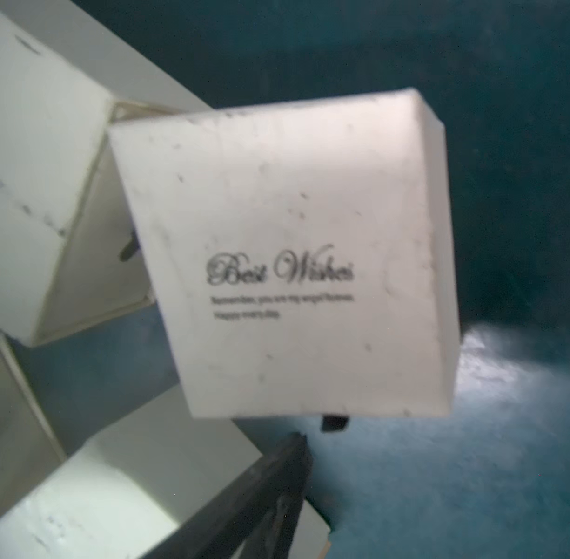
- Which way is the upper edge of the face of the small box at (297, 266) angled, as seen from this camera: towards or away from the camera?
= towards
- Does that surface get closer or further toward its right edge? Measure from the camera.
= closer
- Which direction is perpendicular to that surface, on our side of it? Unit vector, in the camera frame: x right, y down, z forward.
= x=-0.49, y=0.19, z=-0.85
